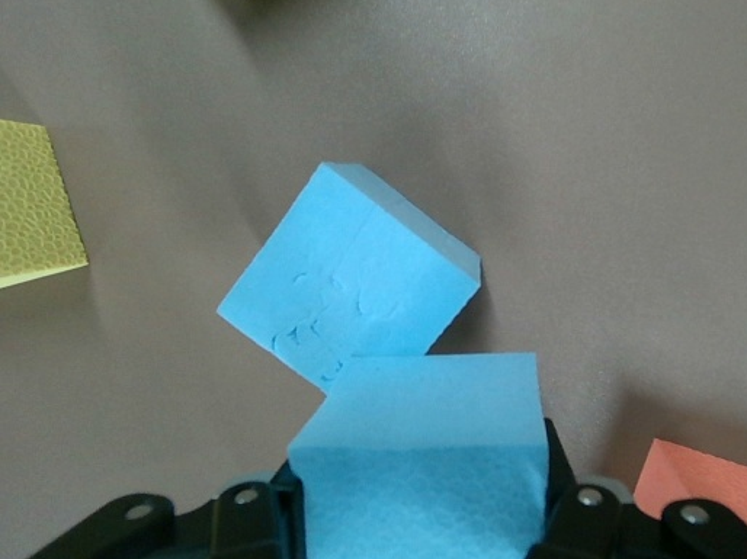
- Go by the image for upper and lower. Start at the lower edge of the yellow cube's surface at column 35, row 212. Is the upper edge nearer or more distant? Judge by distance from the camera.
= more distant
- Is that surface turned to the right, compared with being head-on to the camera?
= yes
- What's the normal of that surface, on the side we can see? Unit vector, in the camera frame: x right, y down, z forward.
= [0.94, -0.23, -0.27]
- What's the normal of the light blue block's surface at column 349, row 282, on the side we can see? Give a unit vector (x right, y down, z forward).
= [-0.20, 0.16, -0.97]
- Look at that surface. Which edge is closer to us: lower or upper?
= upper
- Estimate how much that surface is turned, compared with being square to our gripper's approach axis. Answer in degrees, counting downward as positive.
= 1
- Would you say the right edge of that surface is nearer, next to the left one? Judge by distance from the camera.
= yes
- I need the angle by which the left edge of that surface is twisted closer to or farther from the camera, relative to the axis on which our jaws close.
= 2° farther
